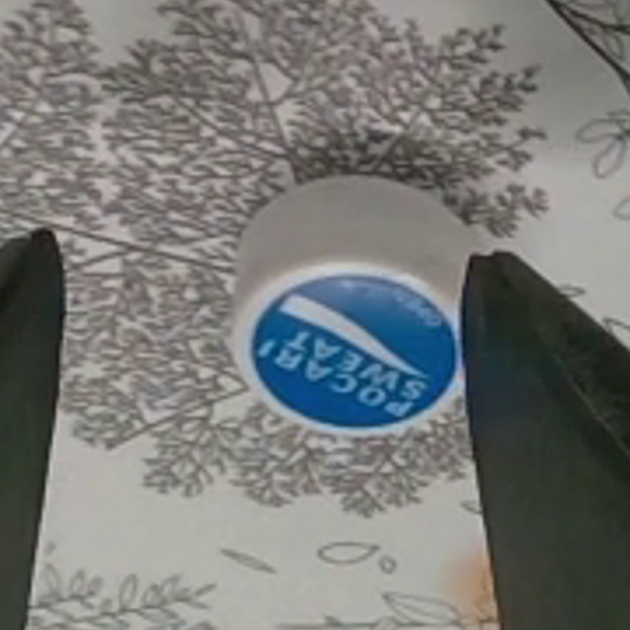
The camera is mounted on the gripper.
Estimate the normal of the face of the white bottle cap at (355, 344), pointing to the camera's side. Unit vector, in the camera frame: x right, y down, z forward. (-0.05, 0.67, -0.74)
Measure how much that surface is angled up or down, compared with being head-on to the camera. Down by 43°.
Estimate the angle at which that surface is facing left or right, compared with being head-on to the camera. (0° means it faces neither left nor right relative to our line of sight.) Left by 2°.
